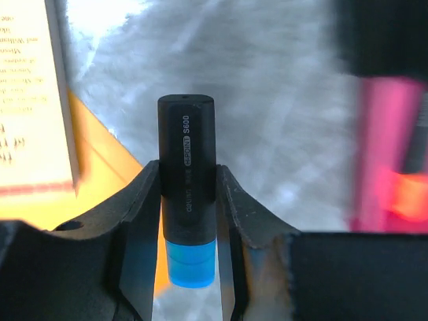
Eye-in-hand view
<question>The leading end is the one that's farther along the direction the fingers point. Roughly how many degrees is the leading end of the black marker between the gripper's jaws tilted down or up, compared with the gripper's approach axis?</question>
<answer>52° up</answer>
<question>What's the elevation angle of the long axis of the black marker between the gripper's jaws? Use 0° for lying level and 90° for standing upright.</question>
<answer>5°</answer>
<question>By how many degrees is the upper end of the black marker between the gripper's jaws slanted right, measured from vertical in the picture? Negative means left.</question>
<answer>-1</answer>
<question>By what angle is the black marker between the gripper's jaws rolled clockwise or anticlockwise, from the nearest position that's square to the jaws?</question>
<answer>1° anticlockwise</answer>
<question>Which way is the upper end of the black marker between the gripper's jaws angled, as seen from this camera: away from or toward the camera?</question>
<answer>toward the camera</answer>
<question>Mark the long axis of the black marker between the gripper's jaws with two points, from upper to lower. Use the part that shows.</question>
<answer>column 187, row 94 and column 190, row 287</answer>
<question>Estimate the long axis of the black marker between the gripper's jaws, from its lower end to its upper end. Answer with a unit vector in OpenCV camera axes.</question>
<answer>[0.01, -0.95, -0.30]</answer>
